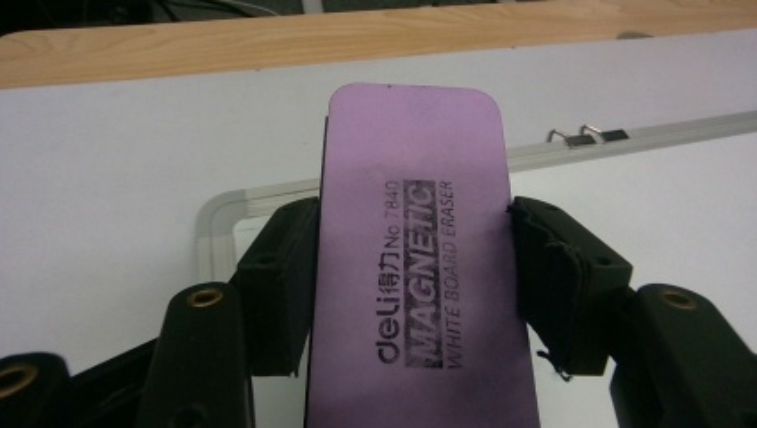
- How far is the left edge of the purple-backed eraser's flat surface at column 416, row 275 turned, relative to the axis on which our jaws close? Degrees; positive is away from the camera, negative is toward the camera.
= -2
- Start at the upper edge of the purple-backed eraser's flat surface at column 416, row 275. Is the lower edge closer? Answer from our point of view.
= Yes
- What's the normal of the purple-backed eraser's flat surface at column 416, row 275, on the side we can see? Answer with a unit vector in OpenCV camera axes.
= (0.03, -0.40, -0.92)
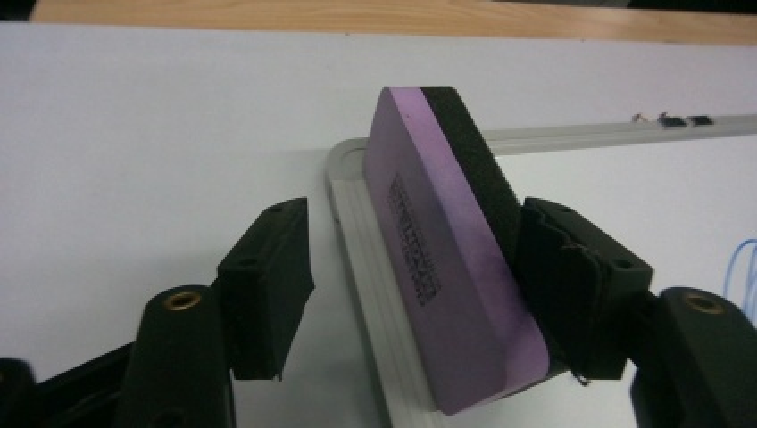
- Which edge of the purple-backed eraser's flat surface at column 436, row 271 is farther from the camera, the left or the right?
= The left edge
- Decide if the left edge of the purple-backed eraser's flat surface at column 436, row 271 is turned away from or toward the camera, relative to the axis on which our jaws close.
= Away from the camera
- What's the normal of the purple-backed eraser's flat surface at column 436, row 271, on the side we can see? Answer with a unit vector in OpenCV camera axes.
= (-0.93, 0.09, -0.36)
